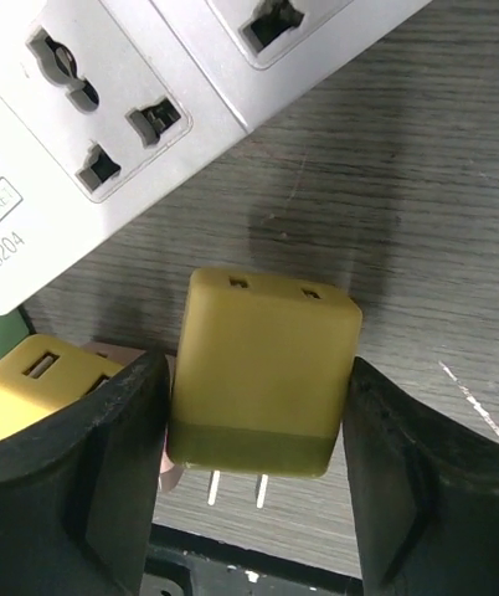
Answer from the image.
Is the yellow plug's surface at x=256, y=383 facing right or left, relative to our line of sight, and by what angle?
4 deg right
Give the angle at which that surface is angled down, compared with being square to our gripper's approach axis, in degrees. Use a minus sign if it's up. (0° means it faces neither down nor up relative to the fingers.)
-36
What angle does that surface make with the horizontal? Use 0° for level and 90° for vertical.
29 deg
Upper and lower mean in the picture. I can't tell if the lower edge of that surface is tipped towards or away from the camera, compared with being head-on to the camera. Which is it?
away from the camera
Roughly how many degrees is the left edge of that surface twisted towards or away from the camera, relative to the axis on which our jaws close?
4 deg towards the camera
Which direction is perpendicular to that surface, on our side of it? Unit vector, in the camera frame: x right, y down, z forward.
[0.06, 0.24, -0.97]
